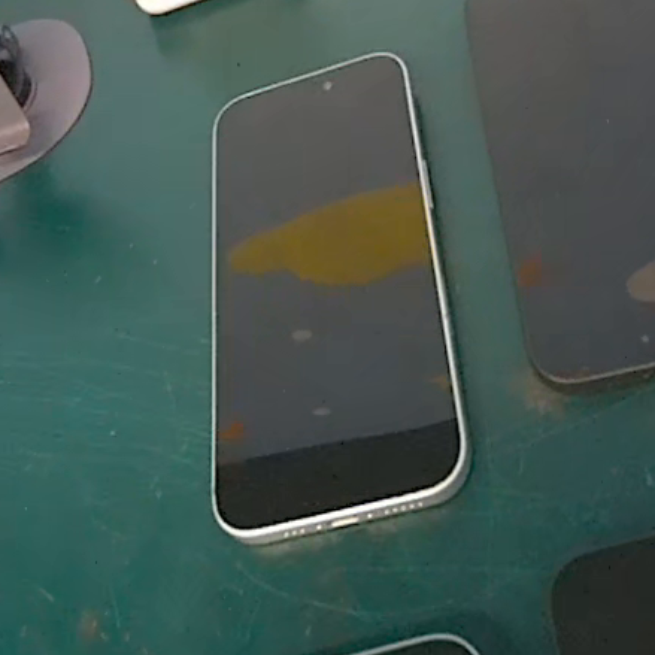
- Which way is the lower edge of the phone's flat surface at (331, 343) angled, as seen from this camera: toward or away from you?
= Toward
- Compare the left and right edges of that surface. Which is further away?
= Left
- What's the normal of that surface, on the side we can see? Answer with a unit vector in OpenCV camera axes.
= x=-0.31, y=-0.48, z=-0.82
